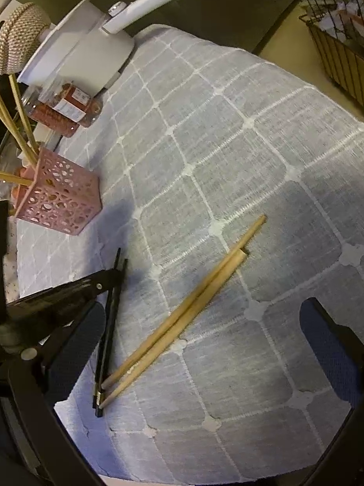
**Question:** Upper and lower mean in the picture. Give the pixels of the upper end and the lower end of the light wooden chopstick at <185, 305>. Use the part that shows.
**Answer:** <265, 215> and <101, 389>

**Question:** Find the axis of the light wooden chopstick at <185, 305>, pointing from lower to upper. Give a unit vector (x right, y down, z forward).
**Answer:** x=0.62, y=-0.75, z=-0.25

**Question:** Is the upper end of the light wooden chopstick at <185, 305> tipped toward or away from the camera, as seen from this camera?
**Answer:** toward the camera

